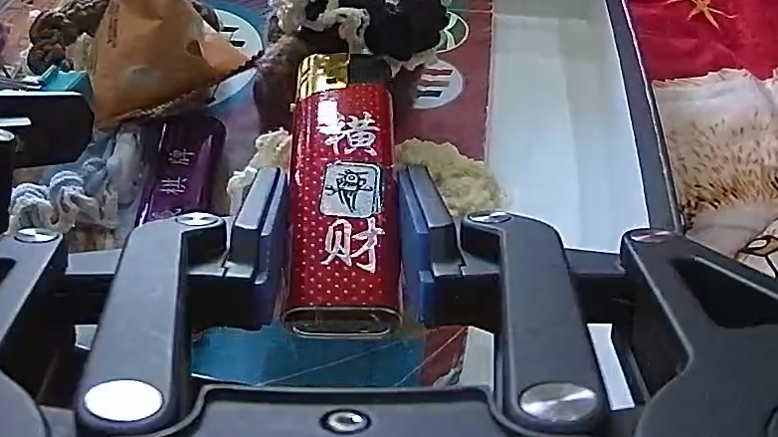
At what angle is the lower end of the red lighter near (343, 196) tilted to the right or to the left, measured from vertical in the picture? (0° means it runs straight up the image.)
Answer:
to the right by 1 degree
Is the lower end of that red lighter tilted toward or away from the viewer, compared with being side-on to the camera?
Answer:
toward the viewer
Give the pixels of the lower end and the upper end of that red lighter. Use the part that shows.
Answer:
(346, 337) and (341, 54)
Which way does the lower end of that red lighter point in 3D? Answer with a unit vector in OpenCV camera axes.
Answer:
(0.06, 0.79, -0.61)
